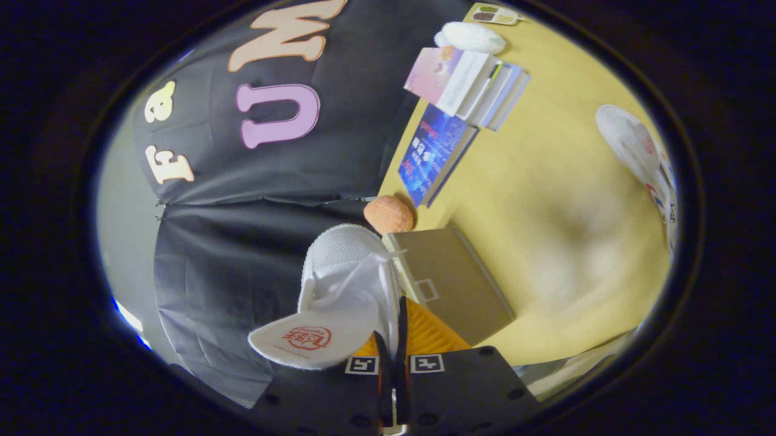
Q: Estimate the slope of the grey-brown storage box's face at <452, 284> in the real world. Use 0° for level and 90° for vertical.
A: 87°
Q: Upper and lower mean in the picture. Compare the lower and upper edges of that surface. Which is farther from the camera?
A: Upper
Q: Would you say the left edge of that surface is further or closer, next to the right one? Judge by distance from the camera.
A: Closer
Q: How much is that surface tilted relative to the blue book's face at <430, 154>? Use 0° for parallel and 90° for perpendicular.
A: 87°
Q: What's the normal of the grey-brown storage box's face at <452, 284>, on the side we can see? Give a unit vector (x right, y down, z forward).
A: [0.31, -0.70, -0.65]
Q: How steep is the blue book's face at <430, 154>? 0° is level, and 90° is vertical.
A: 0°
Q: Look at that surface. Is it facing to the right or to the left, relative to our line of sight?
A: Left
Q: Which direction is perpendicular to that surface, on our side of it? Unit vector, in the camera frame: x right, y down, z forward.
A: [-0.92, 0.03, -0.39]
